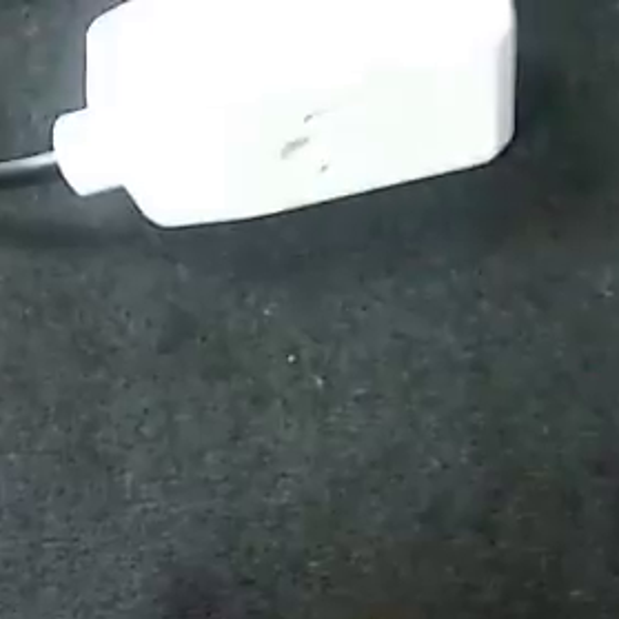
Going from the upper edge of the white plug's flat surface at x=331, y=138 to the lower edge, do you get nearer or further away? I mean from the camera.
Further away.
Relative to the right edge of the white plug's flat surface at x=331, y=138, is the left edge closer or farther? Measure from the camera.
Closer.
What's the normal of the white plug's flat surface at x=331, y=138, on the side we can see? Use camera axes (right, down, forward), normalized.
x=0.19, y=0.72, z=-0.67
